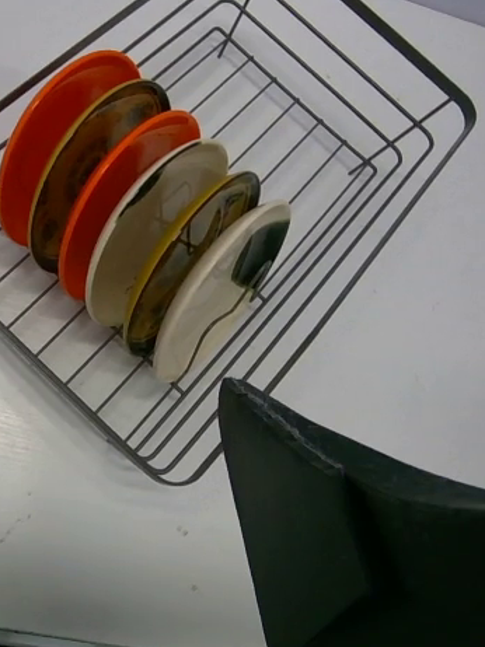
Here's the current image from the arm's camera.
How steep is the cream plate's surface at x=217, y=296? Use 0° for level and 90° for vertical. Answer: 59°
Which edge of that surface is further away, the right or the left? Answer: right
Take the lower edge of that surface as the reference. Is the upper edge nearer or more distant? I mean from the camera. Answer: nearer
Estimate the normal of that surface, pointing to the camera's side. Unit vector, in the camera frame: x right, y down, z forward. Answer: (0.81, 0.49, -0.32)
